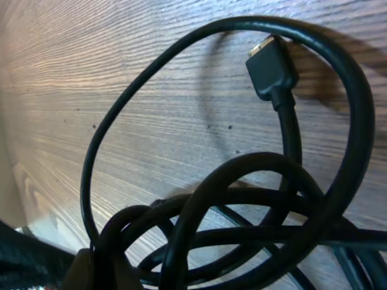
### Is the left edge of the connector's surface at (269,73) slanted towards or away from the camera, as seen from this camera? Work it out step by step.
Normal (right, down, forward): (-0.72, 0.13, -0.69)
Result: away from the camera

